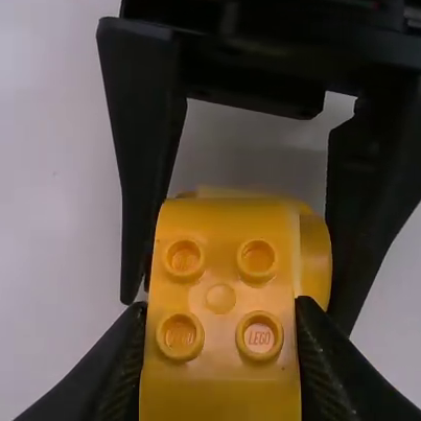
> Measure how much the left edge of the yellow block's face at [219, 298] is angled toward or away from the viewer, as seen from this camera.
2° away
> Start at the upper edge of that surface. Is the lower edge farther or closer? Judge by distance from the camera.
closer
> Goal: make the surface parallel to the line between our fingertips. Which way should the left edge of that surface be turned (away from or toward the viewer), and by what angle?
turn it 1° toward the viewer
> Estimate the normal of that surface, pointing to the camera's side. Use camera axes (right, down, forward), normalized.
(-0.05, -0.43, -0.90)
